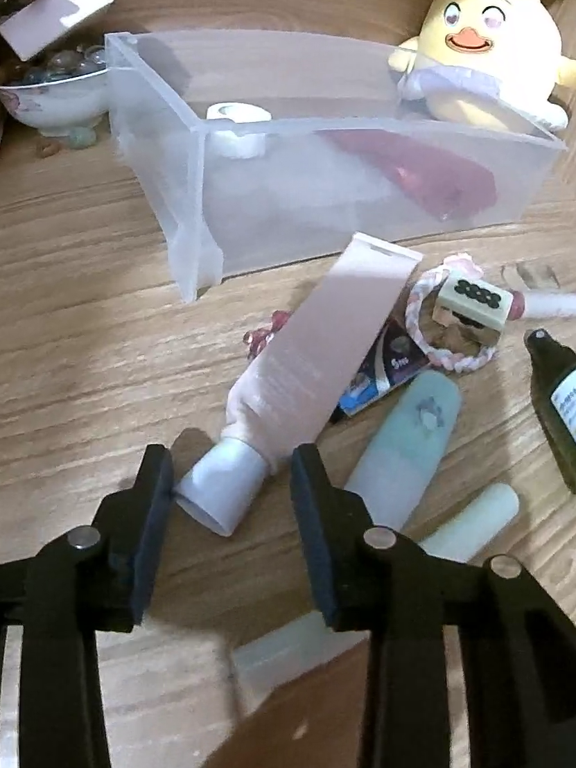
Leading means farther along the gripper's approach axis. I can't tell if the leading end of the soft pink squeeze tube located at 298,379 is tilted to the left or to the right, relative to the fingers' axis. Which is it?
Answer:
to the right
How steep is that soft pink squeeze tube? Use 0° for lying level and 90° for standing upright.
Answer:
2 degrees
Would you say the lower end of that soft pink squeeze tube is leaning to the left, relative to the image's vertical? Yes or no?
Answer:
yes
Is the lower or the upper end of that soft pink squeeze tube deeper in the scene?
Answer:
the upper end
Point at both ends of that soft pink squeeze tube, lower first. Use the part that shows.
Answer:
198,520 and 390,234
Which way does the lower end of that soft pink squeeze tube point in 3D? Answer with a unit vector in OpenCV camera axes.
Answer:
(-0.49, 0.71, -0.51)
